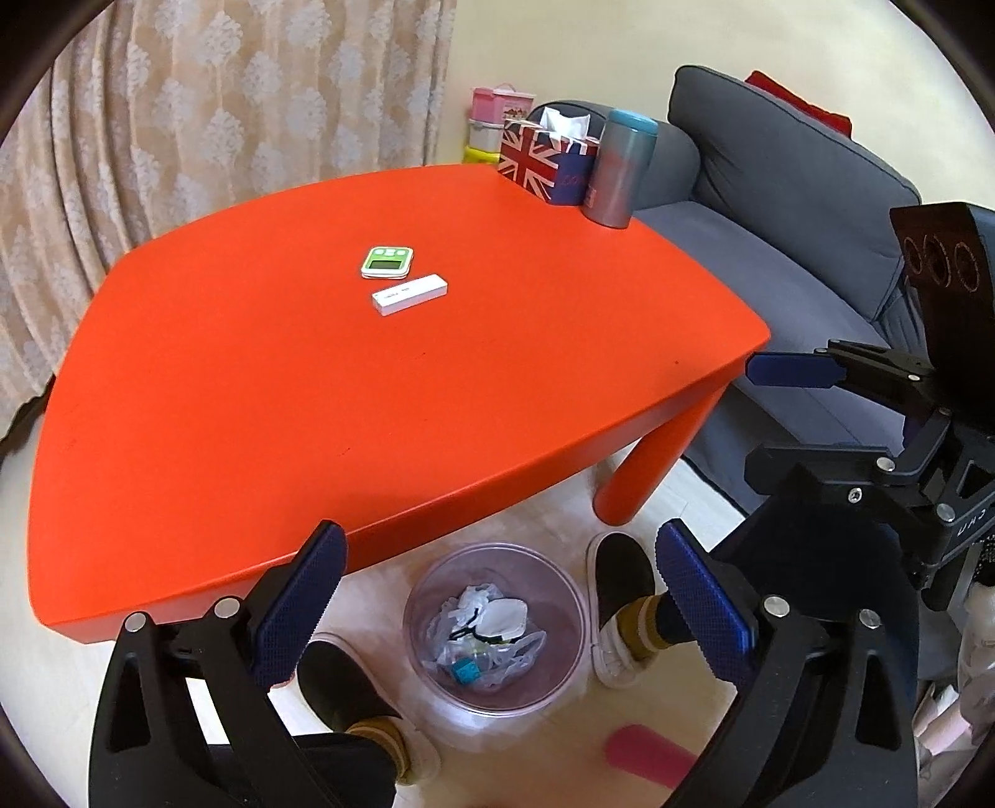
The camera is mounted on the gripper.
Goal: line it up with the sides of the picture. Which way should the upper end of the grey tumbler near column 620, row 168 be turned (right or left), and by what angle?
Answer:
turn it 16° left
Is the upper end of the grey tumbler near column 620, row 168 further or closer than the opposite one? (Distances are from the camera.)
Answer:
closer
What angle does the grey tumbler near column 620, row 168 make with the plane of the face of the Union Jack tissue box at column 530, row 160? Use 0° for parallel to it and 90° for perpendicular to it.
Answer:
1°
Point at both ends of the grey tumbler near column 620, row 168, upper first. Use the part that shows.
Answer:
column 636, row 113 and column 603, row 224
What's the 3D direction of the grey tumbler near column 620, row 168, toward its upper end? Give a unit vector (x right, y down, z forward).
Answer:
x=0.13, y=-0.64, z=-0.76
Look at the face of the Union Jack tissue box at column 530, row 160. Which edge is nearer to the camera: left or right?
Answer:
the right edge
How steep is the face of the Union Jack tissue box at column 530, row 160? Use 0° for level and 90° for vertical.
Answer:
89°
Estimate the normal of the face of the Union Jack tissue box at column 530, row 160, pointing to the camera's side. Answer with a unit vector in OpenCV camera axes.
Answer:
x=-0.88, y=0.28, z=-0.37
